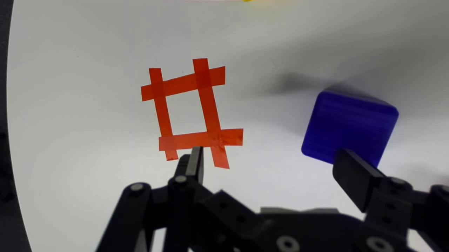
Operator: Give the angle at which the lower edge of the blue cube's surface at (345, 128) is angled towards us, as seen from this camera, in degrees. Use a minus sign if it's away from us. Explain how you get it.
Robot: Normal (right, down, forward): (-0.45, 0.19, -0.87)
Result: -11
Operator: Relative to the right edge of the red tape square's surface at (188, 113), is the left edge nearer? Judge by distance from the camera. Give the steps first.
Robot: Normal (right, down, forward): (-0.43, 0.18, -0.89)
Result: no
